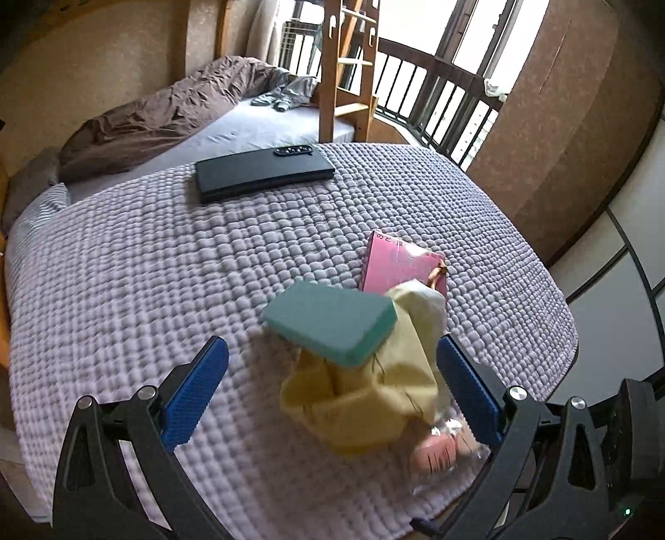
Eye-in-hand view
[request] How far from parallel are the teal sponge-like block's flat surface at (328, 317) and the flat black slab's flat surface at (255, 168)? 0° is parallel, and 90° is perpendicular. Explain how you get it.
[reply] Normal (right, down, forward): x=-0.28, y=-0.84, z=-0.46
Other normal: x=0.21, y=-0.55, z=-0.81
Result: 39°
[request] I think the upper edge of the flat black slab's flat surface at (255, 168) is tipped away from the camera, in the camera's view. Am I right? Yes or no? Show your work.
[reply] Normal (right, down, forward): x=0.21, y=-0.55, z=-0.81
Result: Yes
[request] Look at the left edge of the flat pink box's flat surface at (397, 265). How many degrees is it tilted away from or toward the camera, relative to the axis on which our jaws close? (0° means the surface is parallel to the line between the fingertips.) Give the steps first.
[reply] Normal (right, down, forward): x=0.19, y=-0.61, z=-0.77
Line between the fingertips: x=1.00, y=0.01, z=0.03
Result: Toward by 10°
